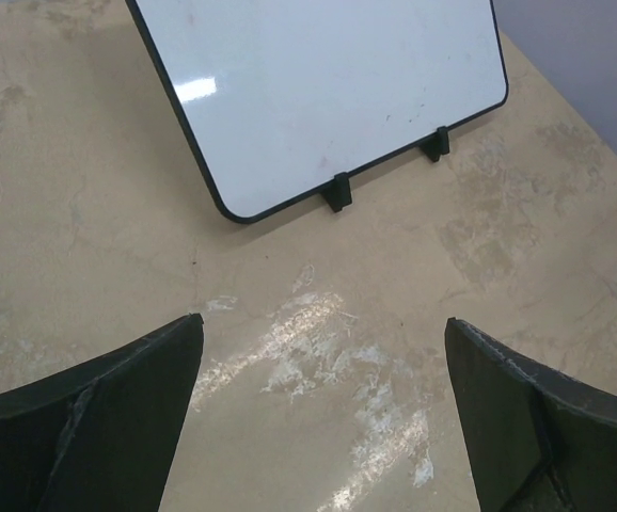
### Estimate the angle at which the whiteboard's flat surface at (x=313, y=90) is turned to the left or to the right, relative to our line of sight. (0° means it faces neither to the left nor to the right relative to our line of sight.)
right by 34°

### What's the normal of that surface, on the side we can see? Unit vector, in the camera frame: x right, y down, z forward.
[0.52, 0.07, -0.85]

